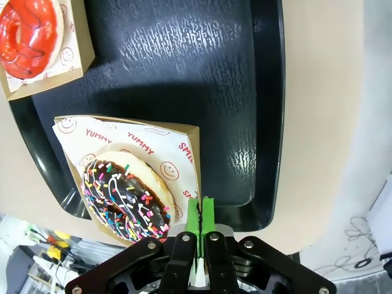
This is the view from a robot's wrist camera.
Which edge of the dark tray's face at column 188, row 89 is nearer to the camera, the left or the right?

The right edge

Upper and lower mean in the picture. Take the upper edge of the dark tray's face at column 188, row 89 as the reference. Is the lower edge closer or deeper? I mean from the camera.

Deeper

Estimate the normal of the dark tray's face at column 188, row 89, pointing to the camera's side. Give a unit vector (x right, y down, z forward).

(-0.14, 0.54, -0.83)

